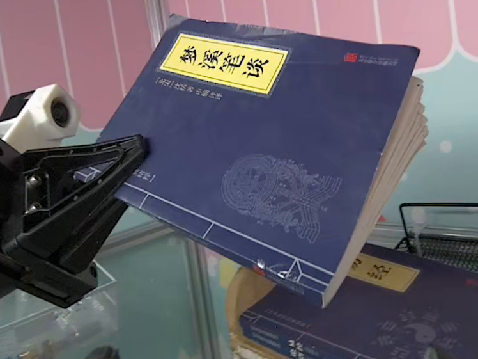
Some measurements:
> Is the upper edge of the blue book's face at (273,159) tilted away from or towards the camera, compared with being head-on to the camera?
away from the camera
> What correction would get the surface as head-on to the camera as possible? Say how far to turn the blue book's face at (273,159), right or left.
turn it 23 degrees right
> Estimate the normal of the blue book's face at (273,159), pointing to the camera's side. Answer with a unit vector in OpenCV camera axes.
(-0.41, -0.45, -0.80)
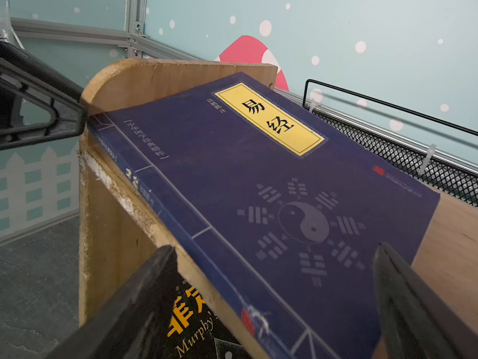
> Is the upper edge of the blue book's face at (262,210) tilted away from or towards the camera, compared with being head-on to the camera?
away from the camera
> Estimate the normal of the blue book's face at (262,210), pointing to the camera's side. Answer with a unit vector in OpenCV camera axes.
(0.09, -0.75, -0.66)
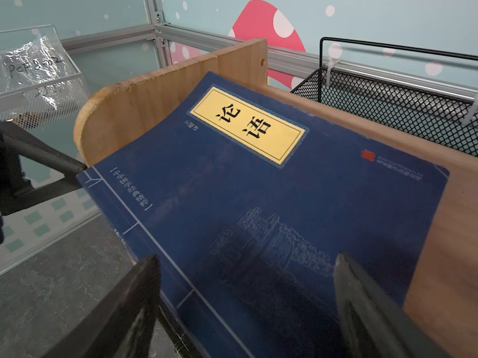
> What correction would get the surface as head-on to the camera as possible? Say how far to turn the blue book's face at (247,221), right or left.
turn it 8 degrees right
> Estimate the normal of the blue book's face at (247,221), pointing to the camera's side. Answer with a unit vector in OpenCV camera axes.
(-0.15, -0.60, -0.79)
